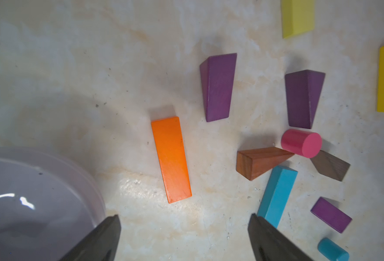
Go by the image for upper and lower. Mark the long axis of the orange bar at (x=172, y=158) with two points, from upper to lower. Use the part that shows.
(x=165, y=118) and (x=179, y=201)
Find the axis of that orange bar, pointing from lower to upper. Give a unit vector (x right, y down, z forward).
x=-0.13, y=-0.97, z=-0.20
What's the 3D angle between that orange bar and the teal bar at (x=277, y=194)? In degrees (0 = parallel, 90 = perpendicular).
23°
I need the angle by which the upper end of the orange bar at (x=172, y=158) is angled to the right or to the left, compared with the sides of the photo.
9° to the left
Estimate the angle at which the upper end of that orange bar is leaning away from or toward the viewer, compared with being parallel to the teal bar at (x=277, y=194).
4° toward the viewer
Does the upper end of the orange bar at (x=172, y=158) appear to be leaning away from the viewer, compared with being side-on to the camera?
nope
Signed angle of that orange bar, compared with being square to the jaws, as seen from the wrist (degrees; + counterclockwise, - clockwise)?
8
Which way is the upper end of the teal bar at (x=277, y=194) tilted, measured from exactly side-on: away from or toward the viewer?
toward the viewer
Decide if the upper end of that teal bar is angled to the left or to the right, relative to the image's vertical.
to the right
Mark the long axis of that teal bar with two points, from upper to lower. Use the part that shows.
(x=286, y=167) and (x=267, y=222)
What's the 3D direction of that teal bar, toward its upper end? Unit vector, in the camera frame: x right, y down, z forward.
x=0.25, y=-0.96, z=-0.09
